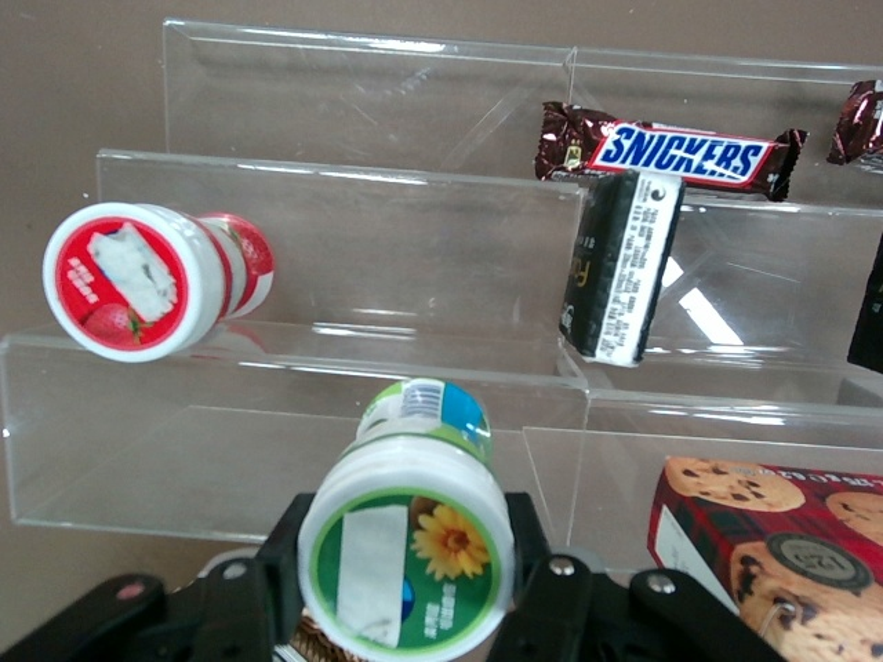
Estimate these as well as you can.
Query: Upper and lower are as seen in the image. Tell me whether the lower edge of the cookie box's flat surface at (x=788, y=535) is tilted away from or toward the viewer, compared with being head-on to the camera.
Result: toward the viewer
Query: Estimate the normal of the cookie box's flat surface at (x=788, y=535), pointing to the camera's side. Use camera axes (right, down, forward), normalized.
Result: [0.04, -0.98, -0.22]
